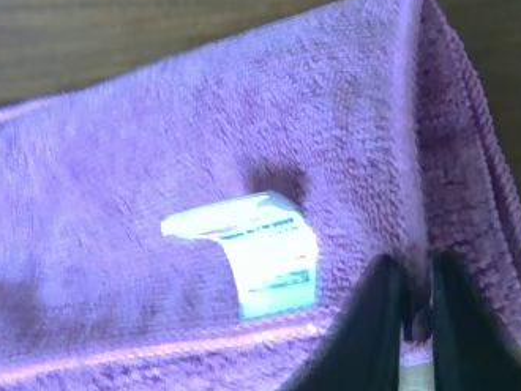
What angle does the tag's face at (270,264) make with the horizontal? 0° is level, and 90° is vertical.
16°
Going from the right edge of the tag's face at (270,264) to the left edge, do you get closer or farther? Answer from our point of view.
farther
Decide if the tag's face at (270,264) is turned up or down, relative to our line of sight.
down
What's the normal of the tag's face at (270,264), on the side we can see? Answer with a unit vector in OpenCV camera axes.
x=-0.63, y=0.17, z=-0.76
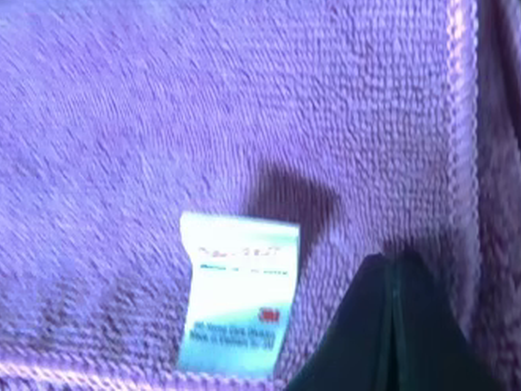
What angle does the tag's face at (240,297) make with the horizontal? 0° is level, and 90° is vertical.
2°
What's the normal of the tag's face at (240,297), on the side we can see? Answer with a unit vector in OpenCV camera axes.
x=-0.42, y=-0.08, z=-0.90
